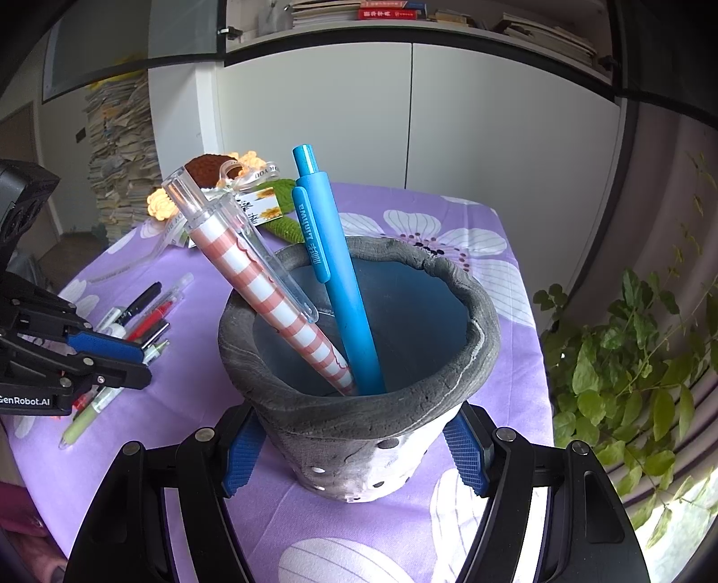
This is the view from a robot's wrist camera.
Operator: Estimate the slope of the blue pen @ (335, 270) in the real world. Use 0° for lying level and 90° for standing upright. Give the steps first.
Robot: Ends: lower (373, 395); upper (299, 146)
Axis, upper to lower (right, down, forward): x=0.26, y=0.93, z=0.27
Up: x=0.01, y=-0.78, z=-0.63
Result: 62°
